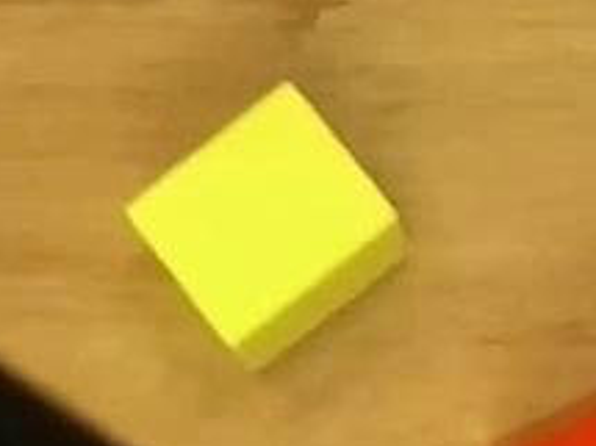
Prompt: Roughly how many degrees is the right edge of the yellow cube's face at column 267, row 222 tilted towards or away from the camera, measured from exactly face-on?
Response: 0°

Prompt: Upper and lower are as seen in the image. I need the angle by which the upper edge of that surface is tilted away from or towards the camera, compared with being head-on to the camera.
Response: Away from the camera by 5°

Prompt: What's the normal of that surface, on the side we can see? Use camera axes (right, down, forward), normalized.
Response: [0.01, -0.08, -1.00]

